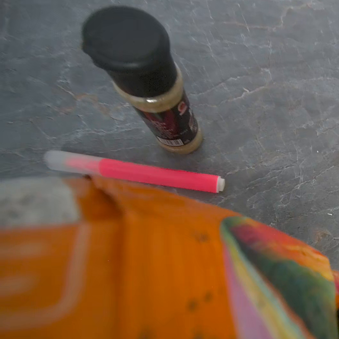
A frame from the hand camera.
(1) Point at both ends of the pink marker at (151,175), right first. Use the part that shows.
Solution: (224,185) and (43,159)
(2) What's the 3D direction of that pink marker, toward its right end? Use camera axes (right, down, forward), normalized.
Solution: [0.94, 0.13, -0.32]
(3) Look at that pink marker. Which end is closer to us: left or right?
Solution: Right
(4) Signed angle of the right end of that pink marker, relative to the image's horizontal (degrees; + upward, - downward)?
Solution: -8
